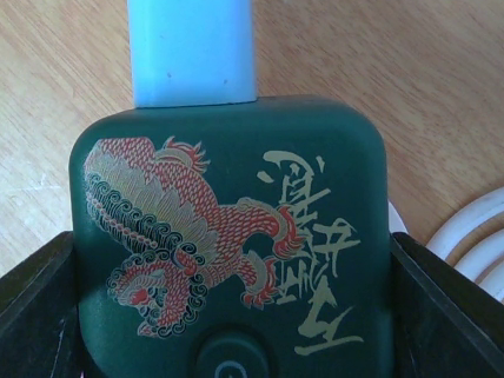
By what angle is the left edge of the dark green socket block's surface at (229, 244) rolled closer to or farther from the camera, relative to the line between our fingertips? Farther from the camera by 4 degrees.
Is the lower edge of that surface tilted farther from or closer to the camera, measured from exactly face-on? Farther from the camera.
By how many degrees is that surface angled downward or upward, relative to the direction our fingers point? Upward by 25 degrees.
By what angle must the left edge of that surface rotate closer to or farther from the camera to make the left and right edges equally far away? Turn it closer to the camera by 5 degrees.
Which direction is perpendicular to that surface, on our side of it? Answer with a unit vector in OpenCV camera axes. [-0.03, 0.22, -0.98]
